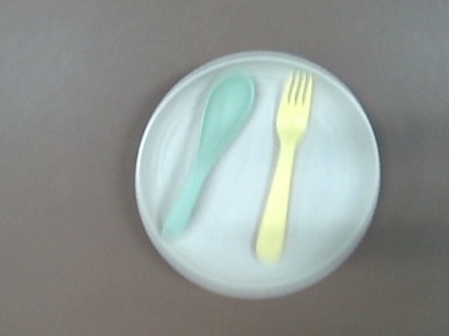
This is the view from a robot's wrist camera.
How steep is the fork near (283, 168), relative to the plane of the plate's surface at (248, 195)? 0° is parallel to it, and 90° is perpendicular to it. 1°
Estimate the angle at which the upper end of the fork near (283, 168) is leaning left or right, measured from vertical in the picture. 10° right
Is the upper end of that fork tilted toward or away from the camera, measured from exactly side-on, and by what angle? 7° toward the camera
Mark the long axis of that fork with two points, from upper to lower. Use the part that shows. (300, 71) and (266, 262)
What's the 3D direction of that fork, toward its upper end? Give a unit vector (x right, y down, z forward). (0.14, -0.98, -0.13)
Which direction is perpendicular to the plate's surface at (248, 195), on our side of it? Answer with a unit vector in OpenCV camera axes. (0.07, 0.12, -0.99)
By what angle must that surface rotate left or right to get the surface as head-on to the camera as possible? turn it 6° left
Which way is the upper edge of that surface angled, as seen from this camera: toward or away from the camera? toward the camera
